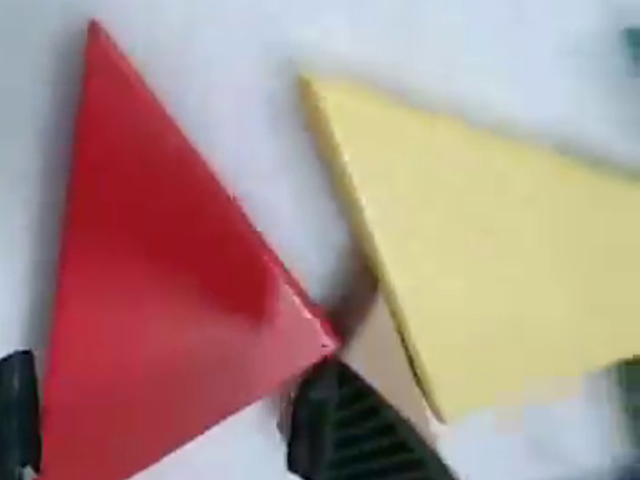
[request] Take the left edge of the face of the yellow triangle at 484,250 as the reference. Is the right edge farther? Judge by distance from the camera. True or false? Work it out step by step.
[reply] Normal (right, down, forward): (0.26, 0.35, -0.90)
Result: true
